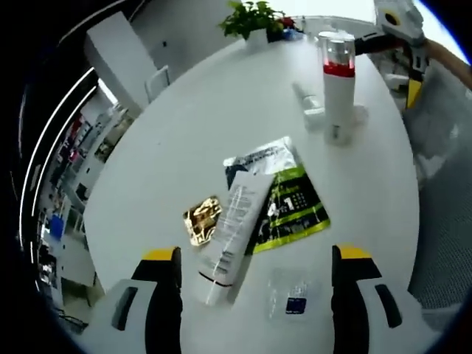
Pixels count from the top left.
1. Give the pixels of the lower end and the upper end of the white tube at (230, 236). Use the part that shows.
(203, 302) and (257, 169)
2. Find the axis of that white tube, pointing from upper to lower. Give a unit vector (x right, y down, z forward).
(-0.38, 0.80, -0.46)
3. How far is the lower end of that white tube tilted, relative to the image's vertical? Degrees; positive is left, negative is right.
22
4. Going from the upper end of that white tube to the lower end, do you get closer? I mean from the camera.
yes
